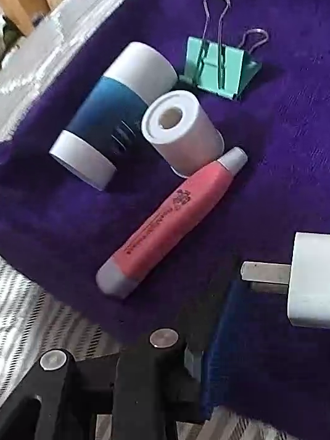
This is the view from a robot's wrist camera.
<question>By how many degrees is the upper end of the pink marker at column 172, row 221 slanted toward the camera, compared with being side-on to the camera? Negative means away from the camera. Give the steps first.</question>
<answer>Ends: upper column 243, row 150; lower column 105, row 294
Axis, lower to upper (right, down, forward): [0.70, -0.71, -0.06]
Result: 3</answer>
